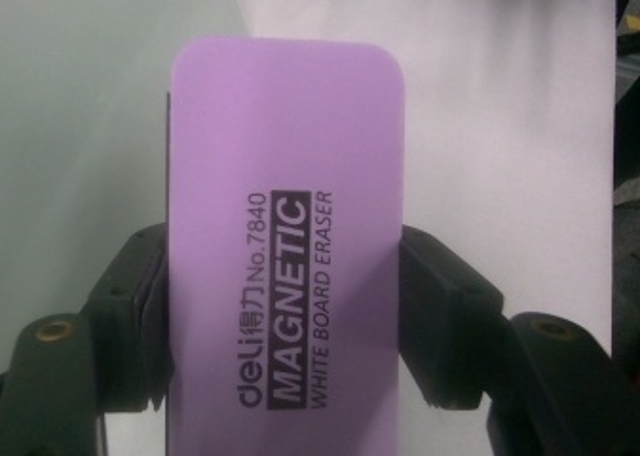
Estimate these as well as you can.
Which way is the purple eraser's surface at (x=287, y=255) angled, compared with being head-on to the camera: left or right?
Right.
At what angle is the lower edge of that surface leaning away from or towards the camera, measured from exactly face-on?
4° away.
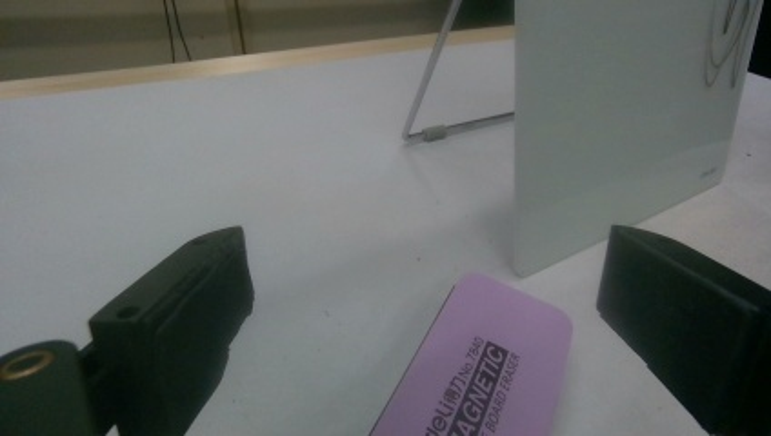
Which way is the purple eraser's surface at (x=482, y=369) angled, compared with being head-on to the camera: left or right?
Right.
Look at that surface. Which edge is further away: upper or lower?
Upper.
